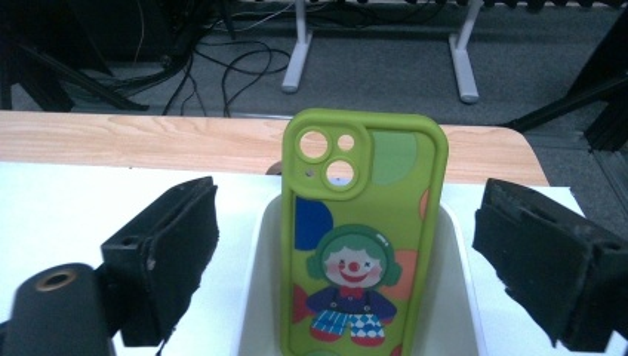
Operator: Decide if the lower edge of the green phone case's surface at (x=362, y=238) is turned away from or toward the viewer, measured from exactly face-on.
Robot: Away.
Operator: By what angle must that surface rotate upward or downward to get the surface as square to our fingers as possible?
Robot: 0 degrees.
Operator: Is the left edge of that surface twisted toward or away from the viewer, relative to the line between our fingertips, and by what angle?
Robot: 5 degrees away.
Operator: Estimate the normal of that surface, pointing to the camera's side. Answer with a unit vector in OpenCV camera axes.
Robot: (-0.07, 0.31, -0.95)
